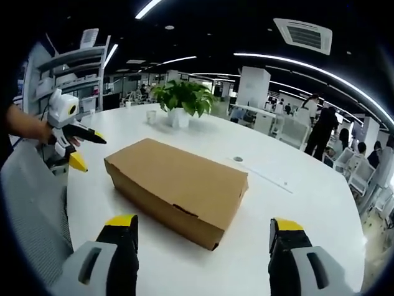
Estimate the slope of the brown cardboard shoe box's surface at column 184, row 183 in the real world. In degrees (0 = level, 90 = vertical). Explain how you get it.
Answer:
Normal (right, down, forward): (0.10, -0.90, -0.43)
Up: (0.11, -0.90, -0.42)
Result: 1 deg.
